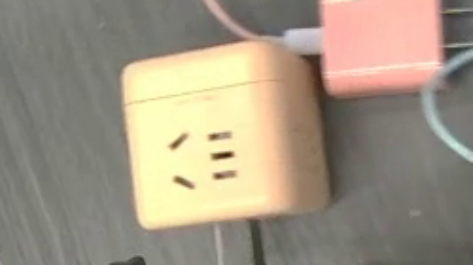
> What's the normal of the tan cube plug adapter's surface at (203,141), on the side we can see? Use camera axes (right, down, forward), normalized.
[-0.34, -0.08, -0.94]
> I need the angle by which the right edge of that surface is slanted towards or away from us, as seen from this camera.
22° towards
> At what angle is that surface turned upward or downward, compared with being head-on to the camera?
4° up
